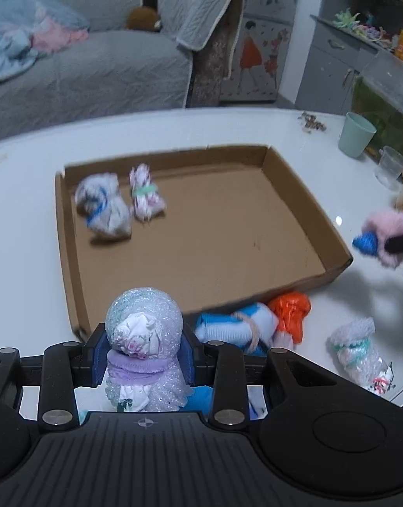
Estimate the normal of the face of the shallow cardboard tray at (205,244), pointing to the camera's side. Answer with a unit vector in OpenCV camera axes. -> x=0.19, y=-0.55, z=-0.81
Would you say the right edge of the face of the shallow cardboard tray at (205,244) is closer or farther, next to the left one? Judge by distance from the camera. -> farther
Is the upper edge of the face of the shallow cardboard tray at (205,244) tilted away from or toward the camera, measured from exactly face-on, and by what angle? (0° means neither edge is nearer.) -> away from the camera by 36°
